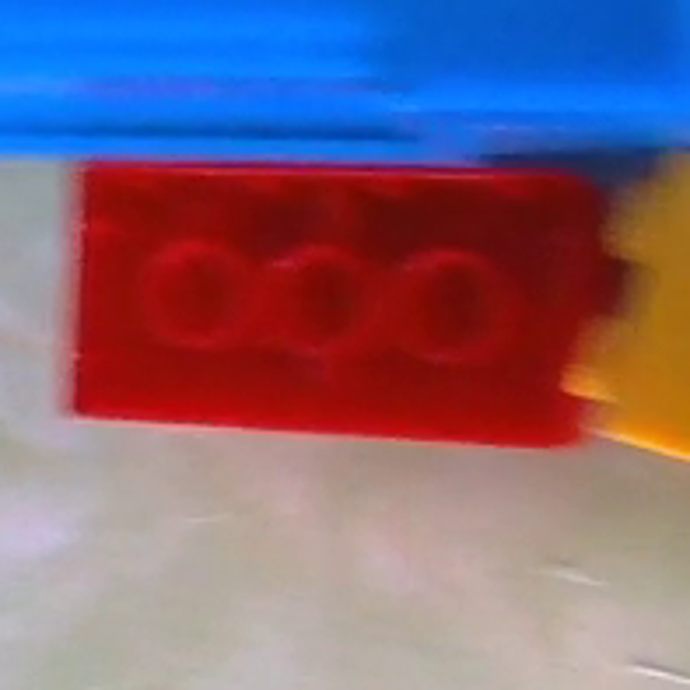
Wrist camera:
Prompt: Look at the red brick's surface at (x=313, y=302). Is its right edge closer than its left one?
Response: yes

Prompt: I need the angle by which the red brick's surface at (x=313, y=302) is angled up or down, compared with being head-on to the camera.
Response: 2 deg up

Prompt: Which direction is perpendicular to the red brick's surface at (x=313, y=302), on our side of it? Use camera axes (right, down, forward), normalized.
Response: [-0.34, -0.01, -0.94]

